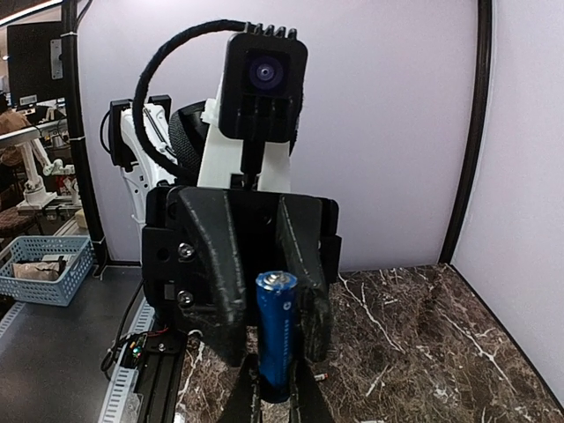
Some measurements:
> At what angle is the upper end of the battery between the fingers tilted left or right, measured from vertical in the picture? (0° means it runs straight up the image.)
1 degree right
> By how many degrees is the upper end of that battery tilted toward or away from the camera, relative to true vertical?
15 degrees away
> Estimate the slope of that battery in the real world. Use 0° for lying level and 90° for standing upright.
75 degrees
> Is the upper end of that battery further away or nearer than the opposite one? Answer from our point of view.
nearer
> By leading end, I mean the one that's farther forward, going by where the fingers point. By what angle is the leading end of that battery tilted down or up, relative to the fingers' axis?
74 degrees up
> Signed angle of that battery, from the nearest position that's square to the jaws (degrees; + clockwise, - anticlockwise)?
1
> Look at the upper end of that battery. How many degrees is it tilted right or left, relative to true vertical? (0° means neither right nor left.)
2 degrees left
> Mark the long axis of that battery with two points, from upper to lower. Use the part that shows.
(276, 271) and (275, 402)
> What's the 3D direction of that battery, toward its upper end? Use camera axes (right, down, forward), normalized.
x=0.01, y=-0.99, z=-0.17
